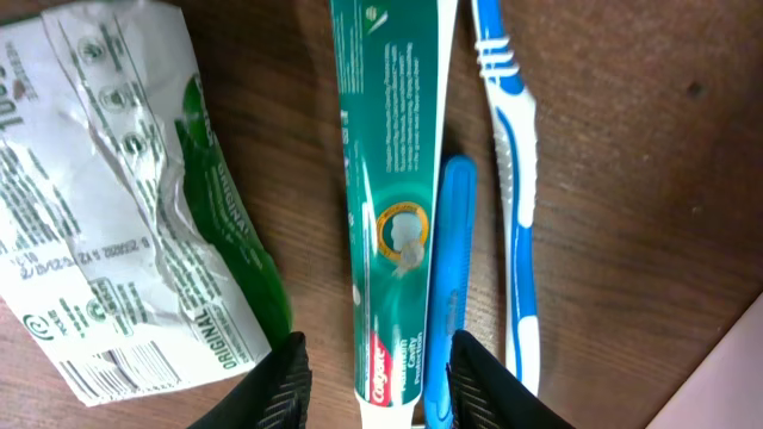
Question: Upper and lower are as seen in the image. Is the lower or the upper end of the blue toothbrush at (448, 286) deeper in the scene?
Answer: lower

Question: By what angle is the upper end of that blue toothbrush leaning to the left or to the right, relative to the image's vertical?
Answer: right by 7°

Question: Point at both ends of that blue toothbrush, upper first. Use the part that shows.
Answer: (464, 156) and (429, 428)

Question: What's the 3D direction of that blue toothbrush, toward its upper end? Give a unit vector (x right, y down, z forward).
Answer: x=0.06, y=-0.96, z=-0.29

